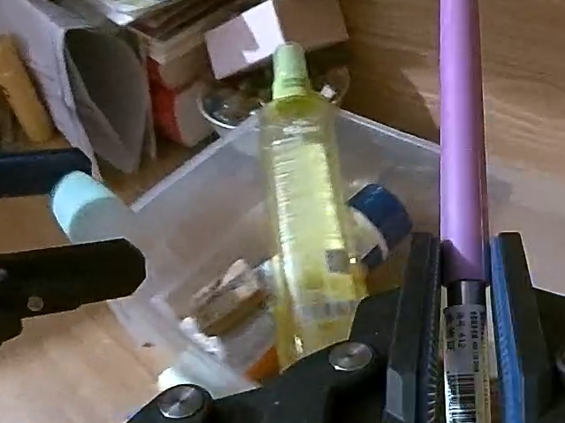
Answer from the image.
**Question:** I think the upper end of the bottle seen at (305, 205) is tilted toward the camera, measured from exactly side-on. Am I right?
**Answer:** No

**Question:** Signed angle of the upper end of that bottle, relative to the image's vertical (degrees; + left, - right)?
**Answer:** 6

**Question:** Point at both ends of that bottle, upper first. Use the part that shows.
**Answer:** (294, 43) and (326, 365)

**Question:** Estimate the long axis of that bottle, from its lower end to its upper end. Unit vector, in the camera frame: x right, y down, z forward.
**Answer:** [-0.06, -0.88, 0.48]

